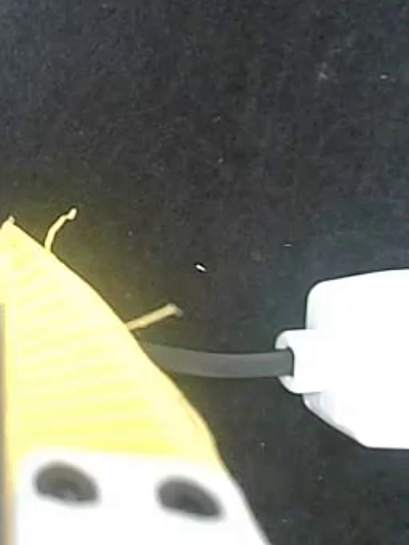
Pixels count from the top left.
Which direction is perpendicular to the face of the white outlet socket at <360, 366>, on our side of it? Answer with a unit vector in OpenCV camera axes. x=-0.10, y=-0.05, z=-0.99
